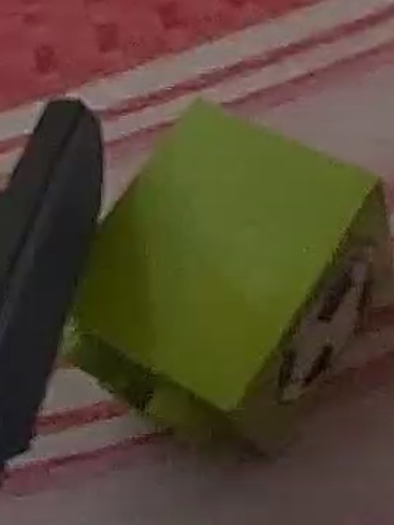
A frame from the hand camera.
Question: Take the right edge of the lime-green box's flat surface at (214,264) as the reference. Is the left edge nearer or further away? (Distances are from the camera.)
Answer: Further away

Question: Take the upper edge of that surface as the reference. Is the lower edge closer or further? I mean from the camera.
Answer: Closer

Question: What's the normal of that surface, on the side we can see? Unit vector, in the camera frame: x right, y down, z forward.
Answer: (-0.20, -0.39, -0.90)

